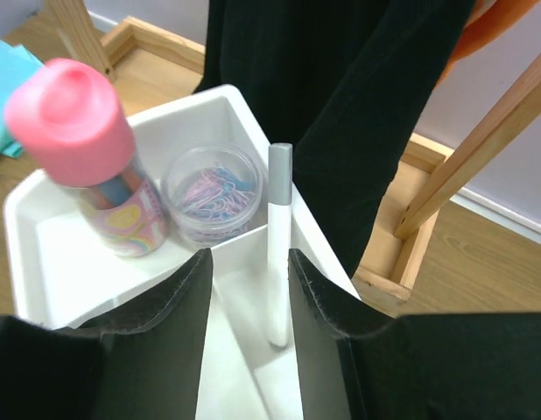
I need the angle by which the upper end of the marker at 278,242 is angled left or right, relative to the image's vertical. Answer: 1 degree right.
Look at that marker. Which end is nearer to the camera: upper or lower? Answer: The upper end.
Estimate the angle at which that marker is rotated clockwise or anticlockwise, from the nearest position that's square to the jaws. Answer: 1 degree clockwise.
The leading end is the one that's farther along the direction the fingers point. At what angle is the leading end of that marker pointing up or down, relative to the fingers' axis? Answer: 61 degrees up.
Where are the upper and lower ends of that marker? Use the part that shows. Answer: 281,143 and 276,346
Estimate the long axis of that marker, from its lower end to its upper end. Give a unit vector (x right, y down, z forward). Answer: [0.01, -0.94, -0.35]
